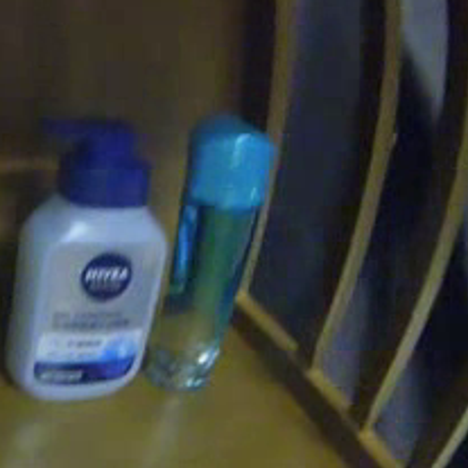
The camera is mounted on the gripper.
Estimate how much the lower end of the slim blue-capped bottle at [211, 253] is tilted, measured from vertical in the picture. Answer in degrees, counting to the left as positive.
13
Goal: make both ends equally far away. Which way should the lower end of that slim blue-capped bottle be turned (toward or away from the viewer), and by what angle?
Turn it 28 degrees toward the viewer.
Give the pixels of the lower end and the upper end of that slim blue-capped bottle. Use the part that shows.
[172, 389] and [234, 115]
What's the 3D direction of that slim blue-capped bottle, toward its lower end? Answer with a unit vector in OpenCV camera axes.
(-0.22, 0.88, 0.41)
